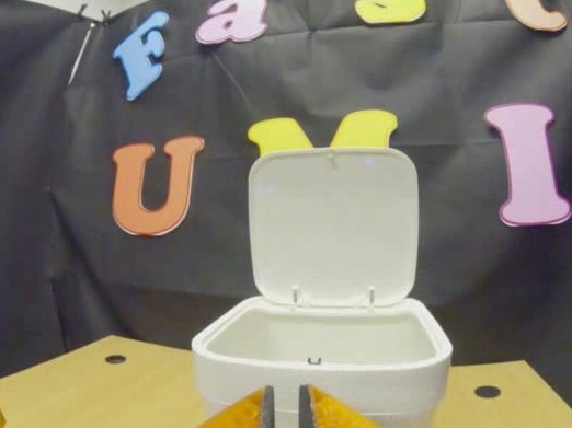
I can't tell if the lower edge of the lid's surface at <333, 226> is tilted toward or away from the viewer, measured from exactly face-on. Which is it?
Away.
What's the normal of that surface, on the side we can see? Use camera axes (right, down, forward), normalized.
[-0.20, 0.12, -0.97]
